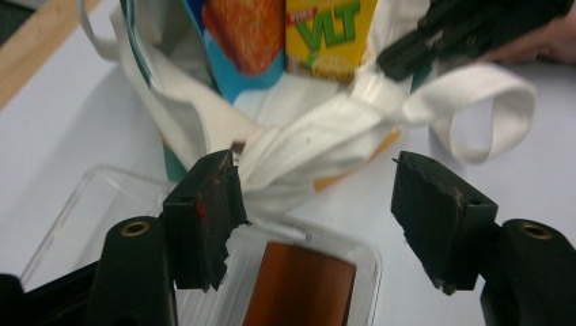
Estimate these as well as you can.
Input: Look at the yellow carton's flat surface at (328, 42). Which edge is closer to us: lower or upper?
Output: The upper edge
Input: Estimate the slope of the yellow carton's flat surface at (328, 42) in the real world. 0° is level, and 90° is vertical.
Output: 88 degrees
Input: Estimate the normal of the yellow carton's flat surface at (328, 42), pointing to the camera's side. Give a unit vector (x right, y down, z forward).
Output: x=-0.24, y=0.87, z=-0.43
